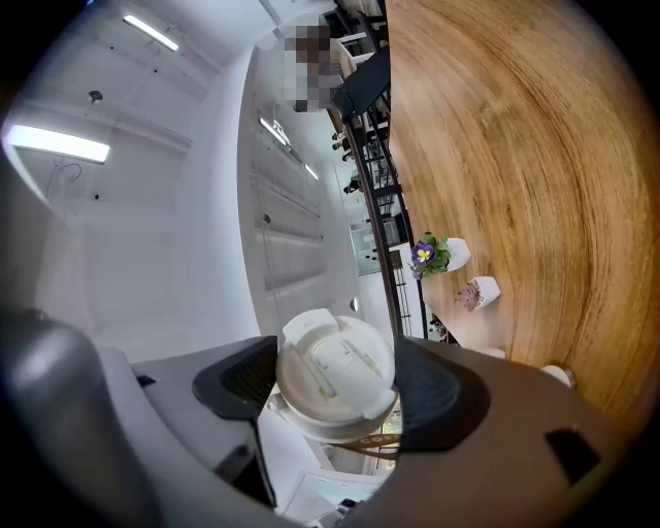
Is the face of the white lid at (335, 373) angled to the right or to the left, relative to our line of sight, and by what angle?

2 degrees to the left

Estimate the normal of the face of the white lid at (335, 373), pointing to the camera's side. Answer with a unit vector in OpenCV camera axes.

[-0.07, -0.51, -0.86]

